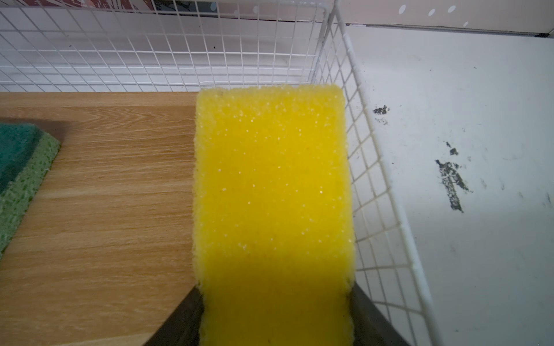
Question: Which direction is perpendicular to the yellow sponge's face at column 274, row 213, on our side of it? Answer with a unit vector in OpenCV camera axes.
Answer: (0.01, -0.13, -0.99)

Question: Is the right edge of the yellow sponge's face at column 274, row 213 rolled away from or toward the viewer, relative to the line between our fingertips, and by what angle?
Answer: 0 degrees

